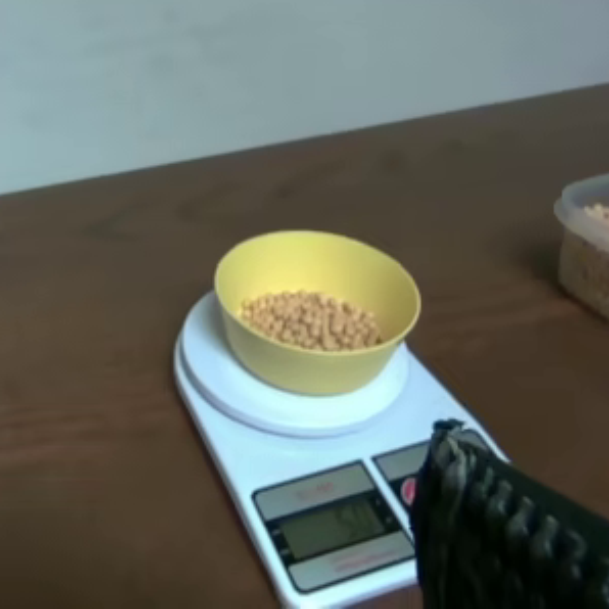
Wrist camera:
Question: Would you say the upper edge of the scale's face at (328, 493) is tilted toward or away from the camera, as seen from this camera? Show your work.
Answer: Normal (right, down, forward): x=0.17, y=-0.72, z=-0.67
Result: away

